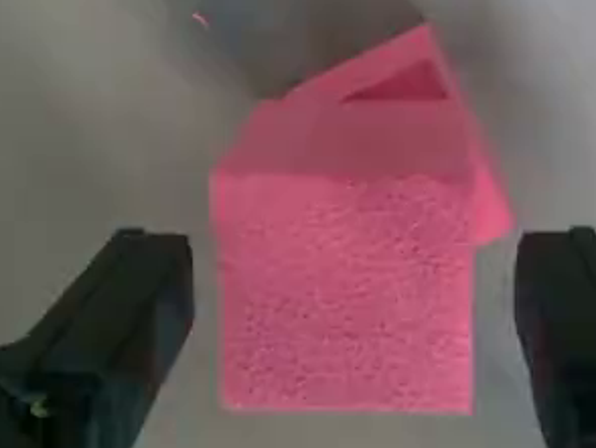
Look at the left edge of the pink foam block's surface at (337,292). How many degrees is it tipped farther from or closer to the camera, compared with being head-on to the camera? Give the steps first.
Normal (right, down, forward): [-0.15, 0.38, -0.91]
Result: farther from the camera by 7°

